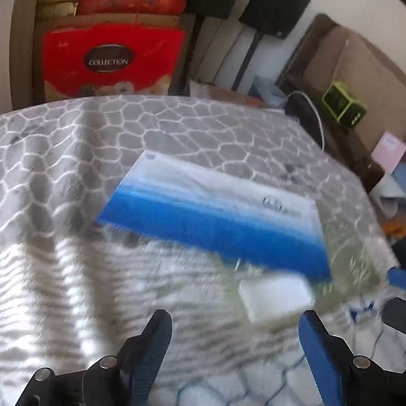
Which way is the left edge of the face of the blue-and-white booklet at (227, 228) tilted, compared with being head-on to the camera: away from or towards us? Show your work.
Normal (right, down, forward): [0.26, -0.65, -0.71]
Result: Towards us
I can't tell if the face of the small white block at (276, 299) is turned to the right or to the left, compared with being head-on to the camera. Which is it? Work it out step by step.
Normal (right, down, forward): [0.24, -0.65, -0.72]
Result: To the right
